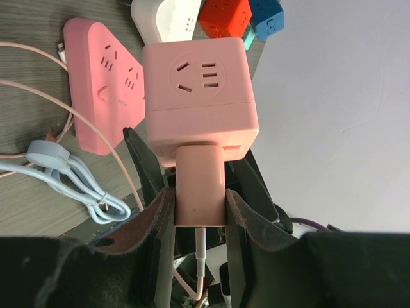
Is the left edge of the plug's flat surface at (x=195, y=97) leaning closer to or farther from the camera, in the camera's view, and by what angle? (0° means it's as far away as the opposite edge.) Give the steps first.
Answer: Normal (right, down, forward): x=0.00, y=-0.28, z=-0.96
Result: Farther from the camera by 2 degrees.
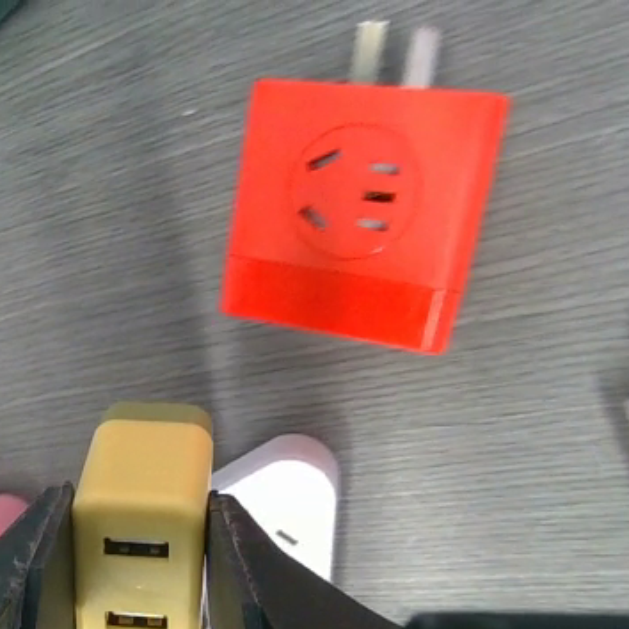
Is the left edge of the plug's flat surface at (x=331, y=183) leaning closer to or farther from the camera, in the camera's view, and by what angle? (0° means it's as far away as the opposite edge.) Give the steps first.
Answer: Normal (right, down, forward): x=-0.22, y=0.07, z=-0.97
Result: Farther from the camera by 12 degrees.
